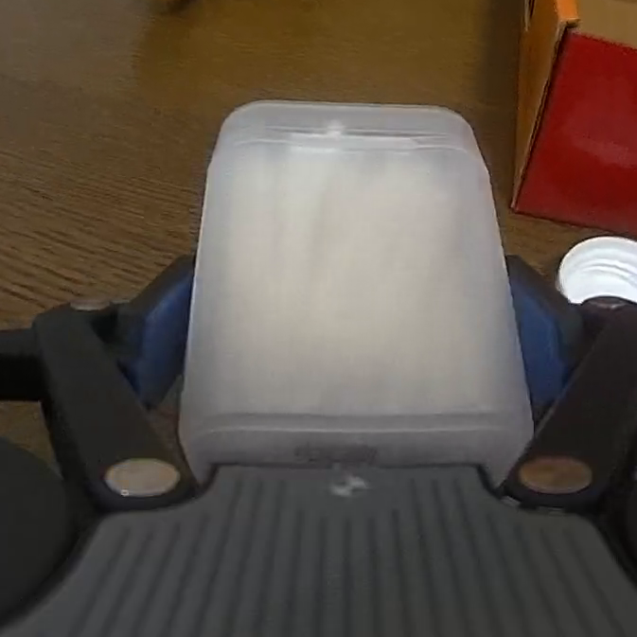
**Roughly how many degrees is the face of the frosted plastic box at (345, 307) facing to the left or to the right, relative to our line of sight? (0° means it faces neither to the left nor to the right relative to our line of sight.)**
To the right by 4°

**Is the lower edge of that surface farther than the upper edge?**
No

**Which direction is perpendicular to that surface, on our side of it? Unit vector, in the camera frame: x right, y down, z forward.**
(0.03, -0.48, -0.88)

